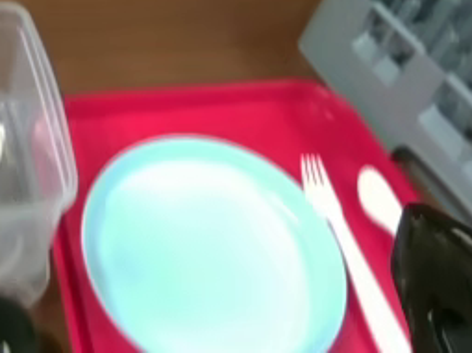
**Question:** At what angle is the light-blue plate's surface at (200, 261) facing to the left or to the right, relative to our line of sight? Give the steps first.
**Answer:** Normal (right, down, forward): (0.29, -0.59, -0.75)
Result: 17° right

